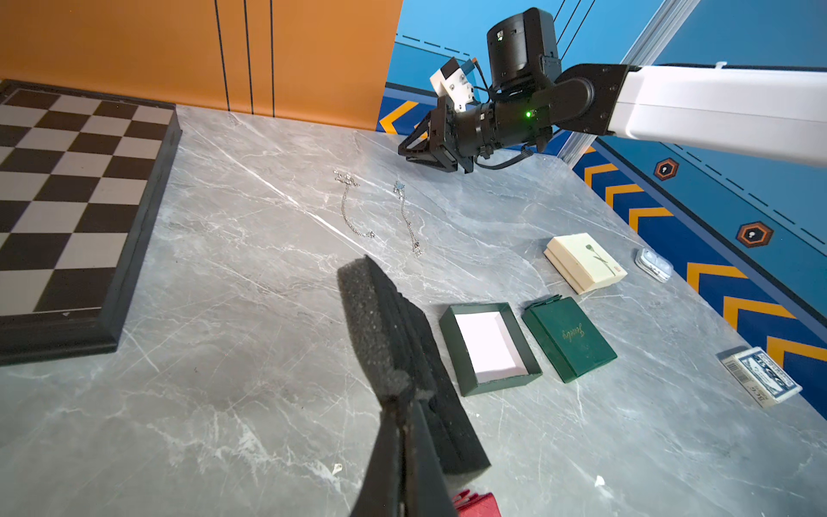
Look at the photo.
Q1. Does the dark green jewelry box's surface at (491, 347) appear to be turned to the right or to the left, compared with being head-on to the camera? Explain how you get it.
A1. Normal (right, down, forward): x=0.32, y=-0.64, z=-0.70
Result: To the right

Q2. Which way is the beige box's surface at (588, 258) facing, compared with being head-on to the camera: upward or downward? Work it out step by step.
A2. Normal (right, down, forward): x=0.29, y=-0.65, z=-0.70
Result: Upward

